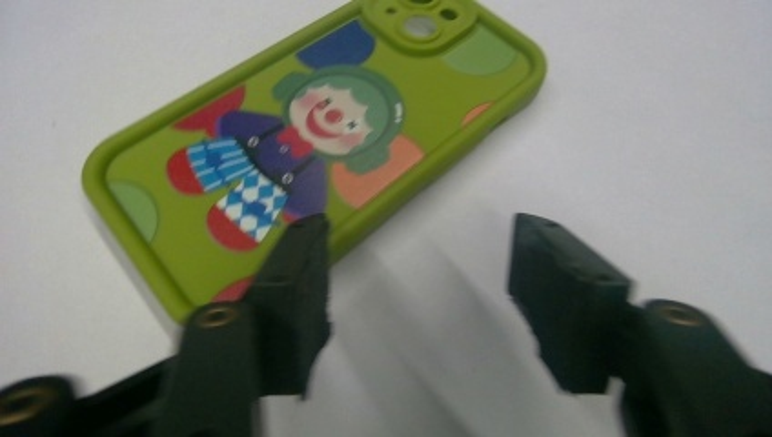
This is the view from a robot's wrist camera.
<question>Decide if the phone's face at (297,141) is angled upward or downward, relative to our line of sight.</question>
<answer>Upward.</answer>
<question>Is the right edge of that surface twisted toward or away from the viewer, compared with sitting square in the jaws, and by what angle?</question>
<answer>Away from the viewer by 1 degree.</answer>
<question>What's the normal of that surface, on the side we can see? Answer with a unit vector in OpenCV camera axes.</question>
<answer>x=0.02, y=-0.40, z=-0.92</answer>
